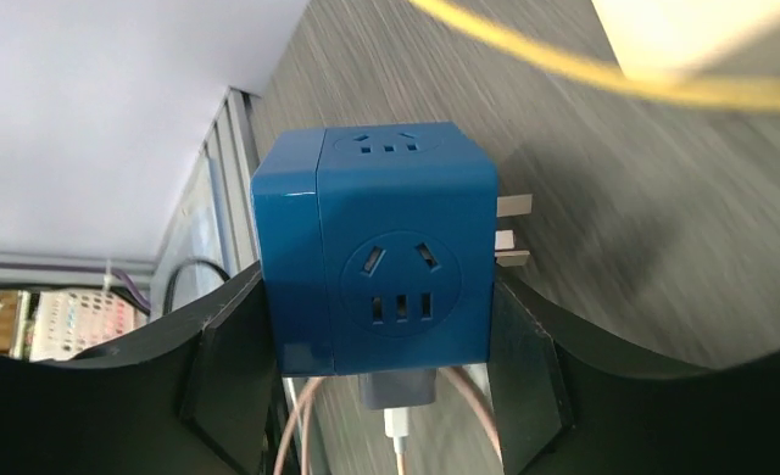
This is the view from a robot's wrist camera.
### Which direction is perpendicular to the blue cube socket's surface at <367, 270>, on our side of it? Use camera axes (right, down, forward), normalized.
(0.08, 0.36, -0.93)

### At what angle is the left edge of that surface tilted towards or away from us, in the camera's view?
Towards by 2 degrees

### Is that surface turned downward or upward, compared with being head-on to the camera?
Down

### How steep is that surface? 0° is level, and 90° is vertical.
61 degrees

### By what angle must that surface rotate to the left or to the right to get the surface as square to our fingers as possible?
Turn it left by 5 degrees

